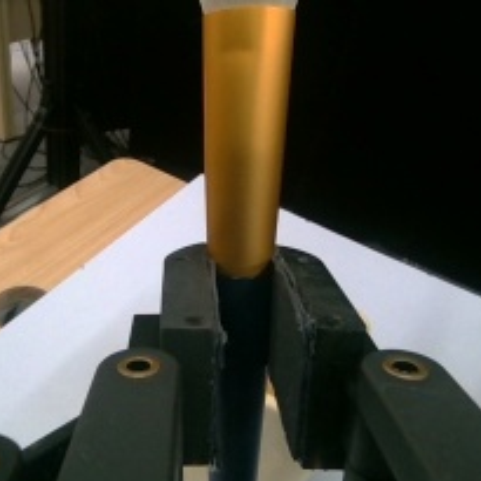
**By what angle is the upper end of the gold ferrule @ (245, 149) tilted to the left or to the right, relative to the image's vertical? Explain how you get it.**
Ends: upper (249, 6); lower (241, 276)
Result: 2 degrees to the right

